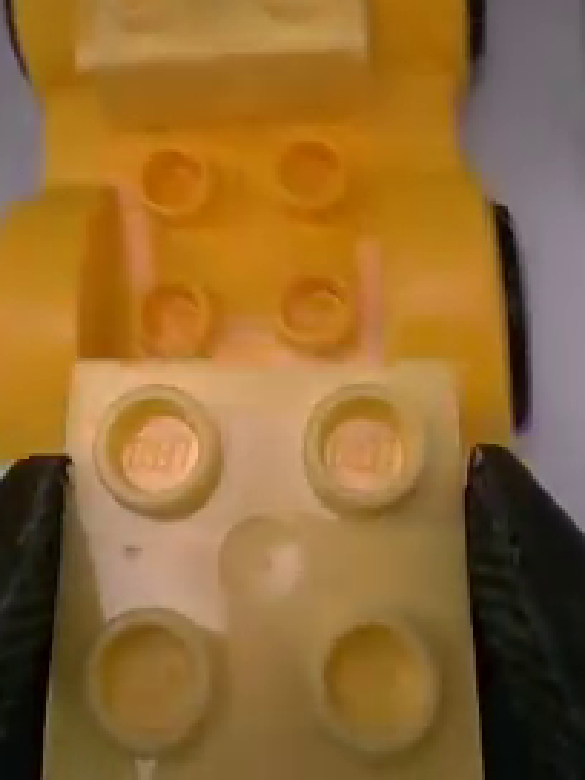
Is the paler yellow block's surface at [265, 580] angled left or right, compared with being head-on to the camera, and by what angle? 1° left
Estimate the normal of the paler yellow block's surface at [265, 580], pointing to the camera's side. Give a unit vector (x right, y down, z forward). (0.00, -0.19, -0.98)
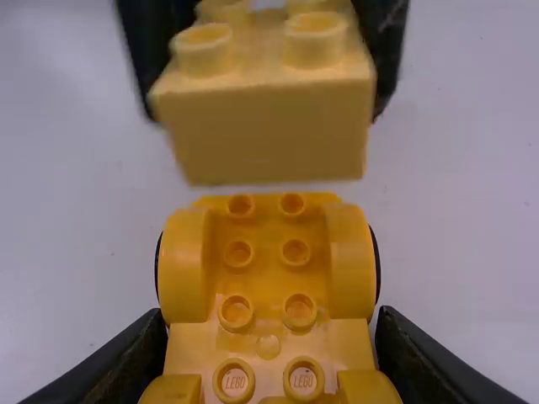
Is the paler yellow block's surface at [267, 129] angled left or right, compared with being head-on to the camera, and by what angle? 3° left
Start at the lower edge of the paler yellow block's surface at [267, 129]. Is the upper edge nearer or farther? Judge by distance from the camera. nearer
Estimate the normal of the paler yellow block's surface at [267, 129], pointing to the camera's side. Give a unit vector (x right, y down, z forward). (-0.04, 0.65, -0.76)
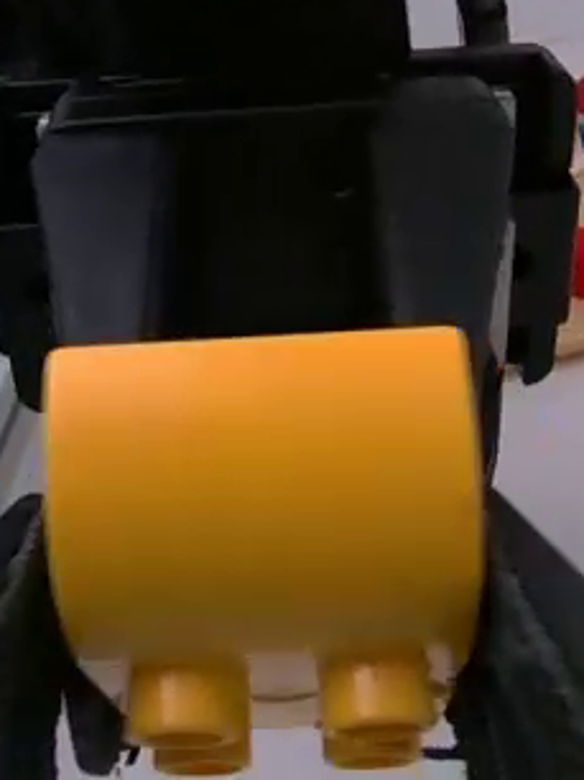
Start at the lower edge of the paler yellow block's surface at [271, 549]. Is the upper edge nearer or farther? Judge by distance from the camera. nearer
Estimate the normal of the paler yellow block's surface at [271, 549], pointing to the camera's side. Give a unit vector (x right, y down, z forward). (0.05, 0.45, -0.89)
